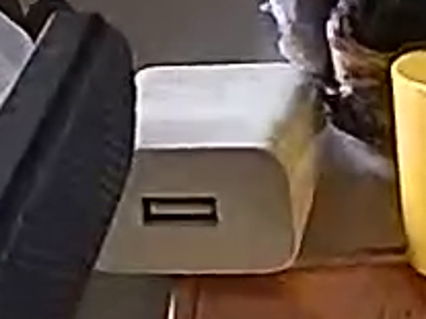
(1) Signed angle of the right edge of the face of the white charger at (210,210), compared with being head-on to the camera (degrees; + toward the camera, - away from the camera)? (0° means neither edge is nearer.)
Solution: 13
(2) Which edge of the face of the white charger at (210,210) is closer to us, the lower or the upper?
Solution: upper
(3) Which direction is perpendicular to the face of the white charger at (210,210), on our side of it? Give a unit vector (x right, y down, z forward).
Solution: (-0.21, 0.37, -0.90)
